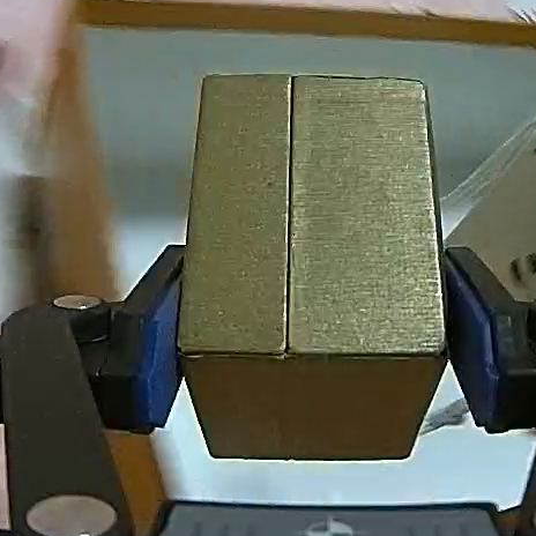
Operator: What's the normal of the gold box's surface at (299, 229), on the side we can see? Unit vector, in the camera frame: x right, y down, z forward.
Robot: (-0.07, -0.43, -0.90)
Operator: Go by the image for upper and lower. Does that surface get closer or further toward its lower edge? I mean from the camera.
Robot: closer
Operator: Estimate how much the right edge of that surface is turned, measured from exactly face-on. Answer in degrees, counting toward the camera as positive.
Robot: 3
